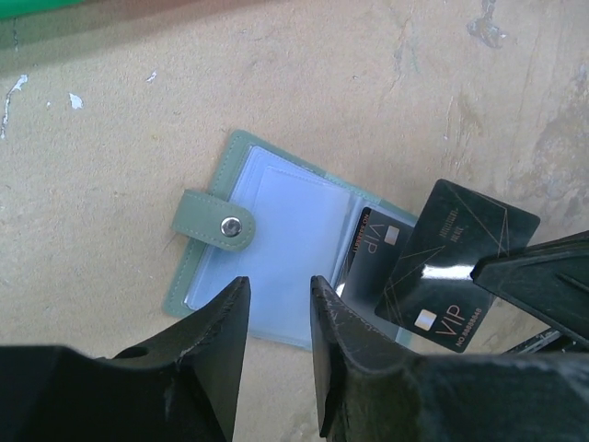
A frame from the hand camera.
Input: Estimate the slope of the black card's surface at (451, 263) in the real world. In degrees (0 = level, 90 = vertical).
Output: 35 degrees
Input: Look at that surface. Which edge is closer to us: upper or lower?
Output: upper
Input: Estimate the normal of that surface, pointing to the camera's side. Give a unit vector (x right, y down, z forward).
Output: x=-0.24, y=0.14, z=-0.96
